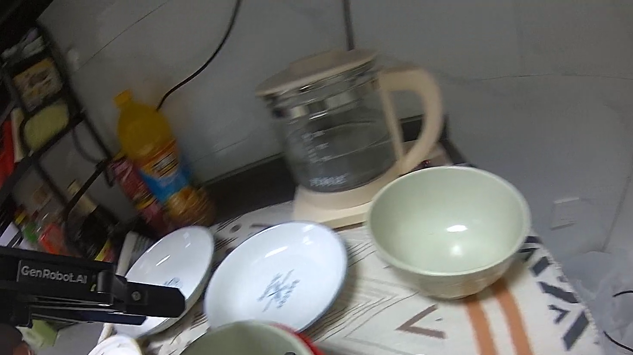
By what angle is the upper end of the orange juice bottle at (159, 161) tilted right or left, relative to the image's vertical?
Left by 31°
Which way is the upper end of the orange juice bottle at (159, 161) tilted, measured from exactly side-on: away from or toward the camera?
Toward the camera
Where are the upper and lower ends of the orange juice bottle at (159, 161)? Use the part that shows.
(121, 92) and (203, 230)
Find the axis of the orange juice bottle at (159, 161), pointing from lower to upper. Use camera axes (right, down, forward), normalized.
(-0.34, -0.85, -0.40)
